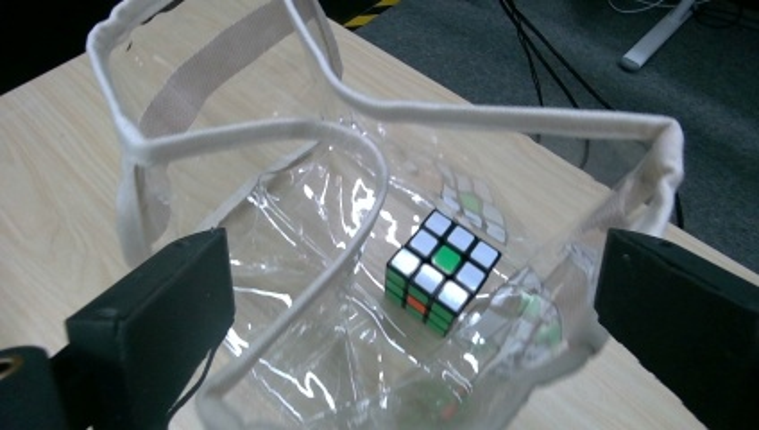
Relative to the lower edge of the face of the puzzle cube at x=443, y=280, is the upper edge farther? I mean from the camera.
yep
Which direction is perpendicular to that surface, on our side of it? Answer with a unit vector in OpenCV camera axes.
[0.04, -0.48, -0.88]
